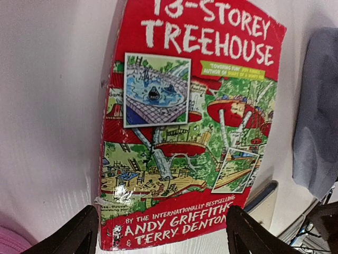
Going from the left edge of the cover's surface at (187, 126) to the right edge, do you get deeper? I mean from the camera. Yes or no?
yes
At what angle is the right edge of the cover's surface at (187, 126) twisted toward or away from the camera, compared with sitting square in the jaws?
away by 21°
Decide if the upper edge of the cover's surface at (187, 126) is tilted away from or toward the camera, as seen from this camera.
toward
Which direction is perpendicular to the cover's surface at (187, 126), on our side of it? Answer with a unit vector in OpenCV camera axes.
[0.38, 0.26, -0.89]
